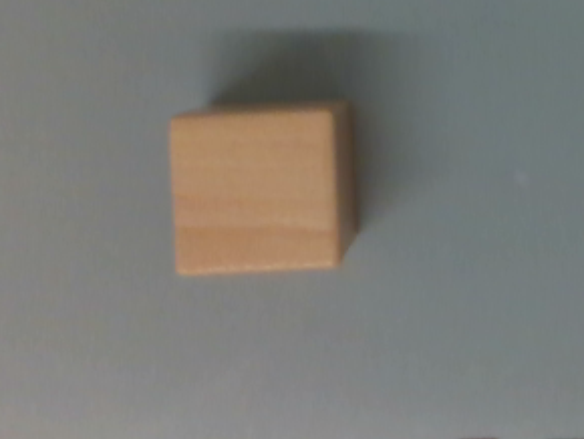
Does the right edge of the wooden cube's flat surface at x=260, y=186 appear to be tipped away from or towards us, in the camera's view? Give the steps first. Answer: Normal (right, down, forward): (-0.18, 0.16, -0.97)
Result: towards
